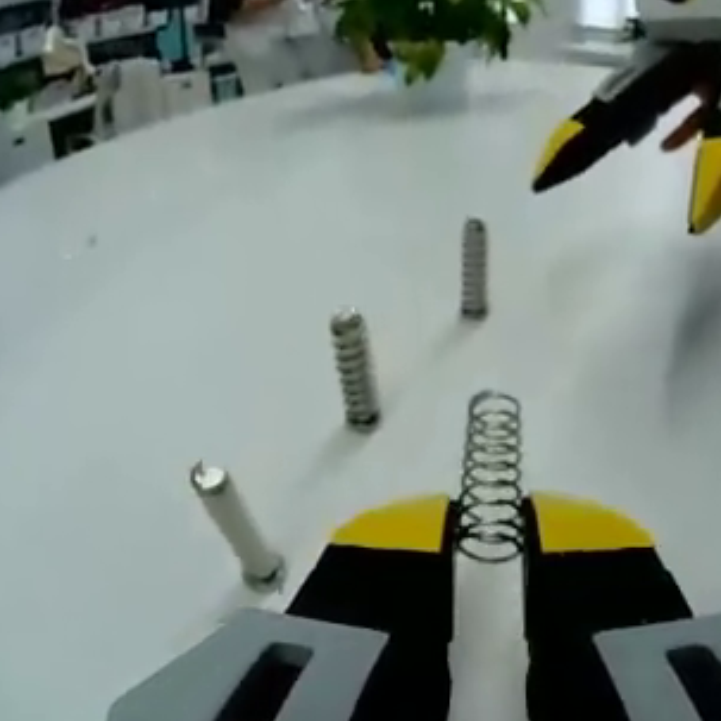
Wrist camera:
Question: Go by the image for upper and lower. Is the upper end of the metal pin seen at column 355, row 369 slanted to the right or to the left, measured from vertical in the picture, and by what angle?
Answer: Left by 10°

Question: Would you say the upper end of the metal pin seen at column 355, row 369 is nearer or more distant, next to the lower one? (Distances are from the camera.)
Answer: Nearer

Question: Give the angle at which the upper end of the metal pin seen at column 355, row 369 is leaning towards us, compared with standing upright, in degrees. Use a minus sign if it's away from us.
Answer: 0

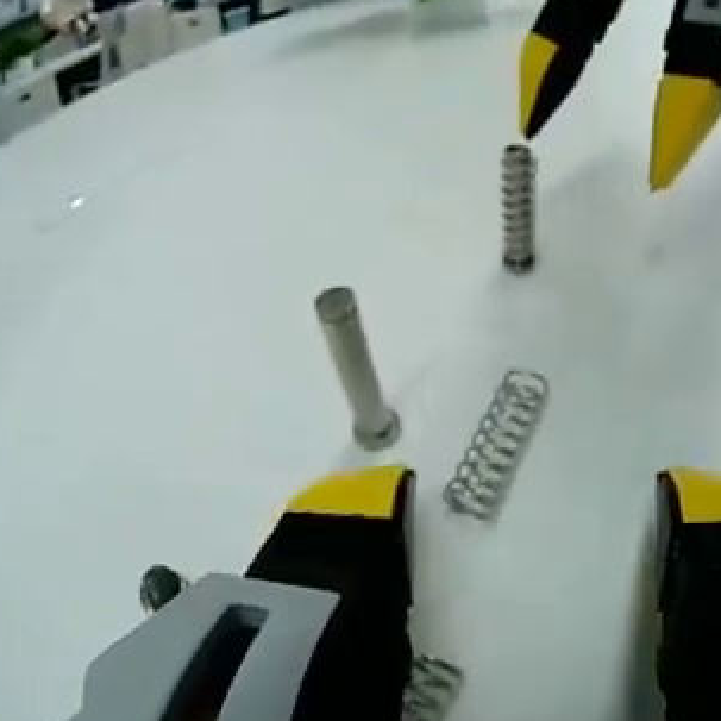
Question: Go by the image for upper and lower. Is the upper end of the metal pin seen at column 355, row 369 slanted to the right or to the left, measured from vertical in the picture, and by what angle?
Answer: Left by 18°

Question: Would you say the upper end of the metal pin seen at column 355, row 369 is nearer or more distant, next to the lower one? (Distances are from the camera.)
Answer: Nearer

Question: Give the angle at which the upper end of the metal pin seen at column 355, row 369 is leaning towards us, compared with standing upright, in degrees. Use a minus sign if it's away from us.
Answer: 1

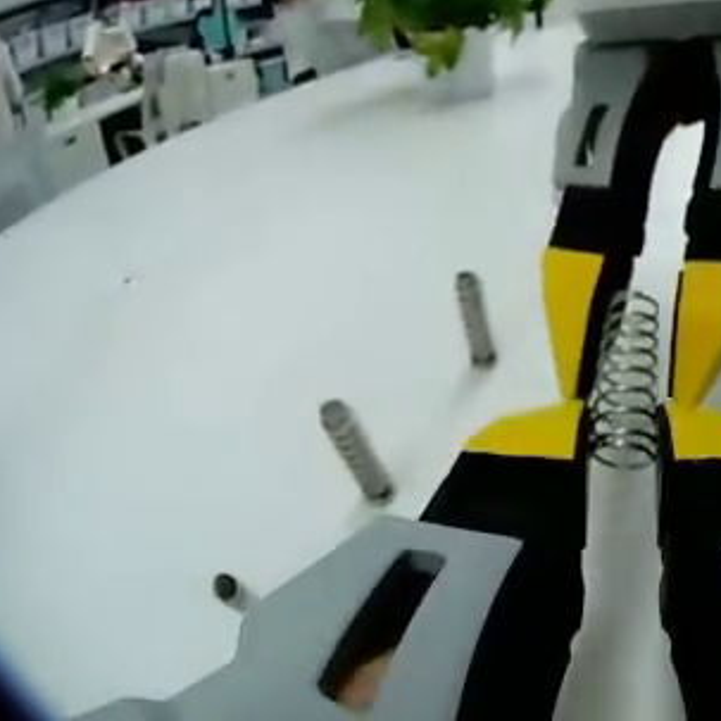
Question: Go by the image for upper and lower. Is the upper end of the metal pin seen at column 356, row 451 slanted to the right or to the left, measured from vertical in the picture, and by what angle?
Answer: Left by 30°

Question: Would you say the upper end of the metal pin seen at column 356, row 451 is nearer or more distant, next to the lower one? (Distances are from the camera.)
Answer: Nearer

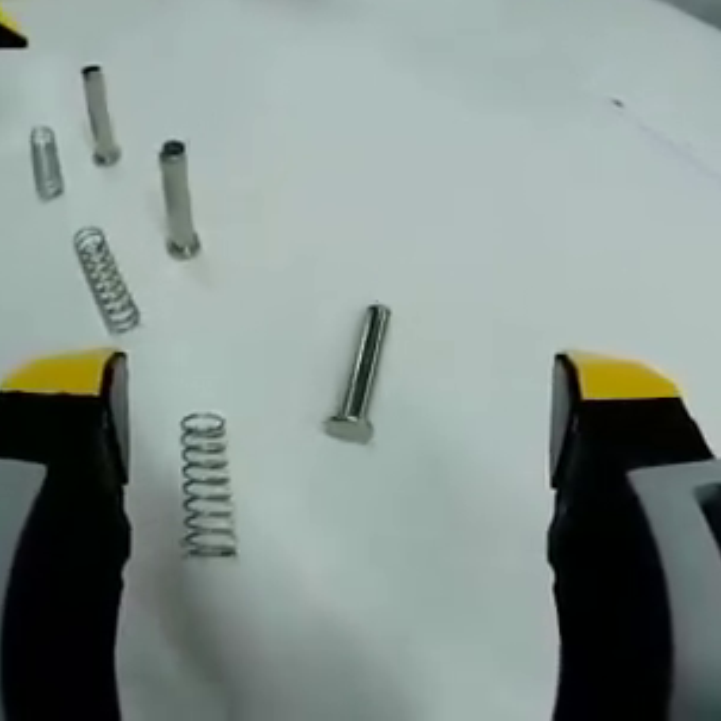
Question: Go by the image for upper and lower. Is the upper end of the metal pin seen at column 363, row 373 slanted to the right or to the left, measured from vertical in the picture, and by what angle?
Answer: Right by 14°

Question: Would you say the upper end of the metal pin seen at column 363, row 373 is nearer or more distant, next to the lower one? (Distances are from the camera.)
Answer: More distant

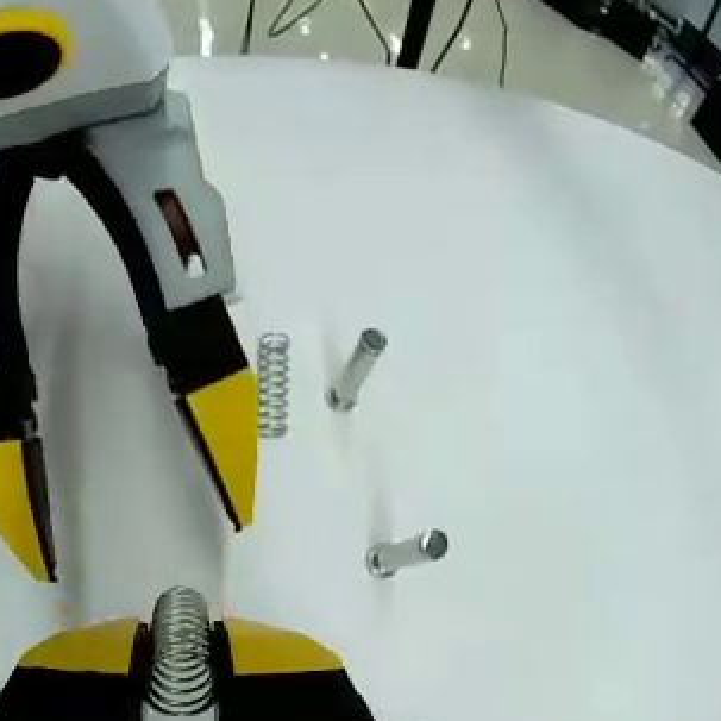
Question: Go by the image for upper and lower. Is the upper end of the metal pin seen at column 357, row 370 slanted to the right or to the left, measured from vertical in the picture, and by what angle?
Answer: Right by 29°

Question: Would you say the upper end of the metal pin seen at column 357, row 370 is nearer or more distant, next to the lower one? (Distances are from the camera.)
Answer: Nearer

